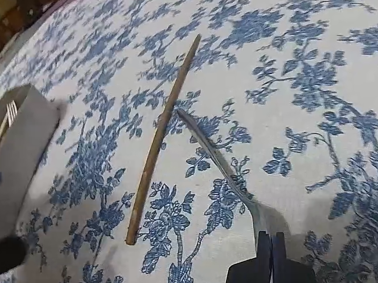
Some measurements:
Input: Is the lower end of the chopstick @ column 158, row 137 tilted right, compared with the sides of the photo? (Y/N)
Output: N
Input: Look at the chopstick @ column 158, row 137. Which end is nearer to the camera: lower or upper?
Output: The lower end.
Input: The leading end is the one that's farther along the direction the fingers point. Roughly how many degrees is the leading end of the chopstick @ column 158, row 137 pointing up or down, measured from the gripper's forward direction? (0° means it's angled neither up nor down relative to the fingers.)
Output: Up by 49 degrees.
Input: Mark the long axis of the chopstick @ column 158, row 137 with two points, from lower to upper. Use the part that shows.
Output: column 129, row 245 and column 199, row 34
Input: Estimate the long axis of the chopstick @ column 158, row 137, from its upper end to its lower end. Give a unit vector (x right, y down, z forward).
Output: x=-0.23, y=0.84, z=-0.49
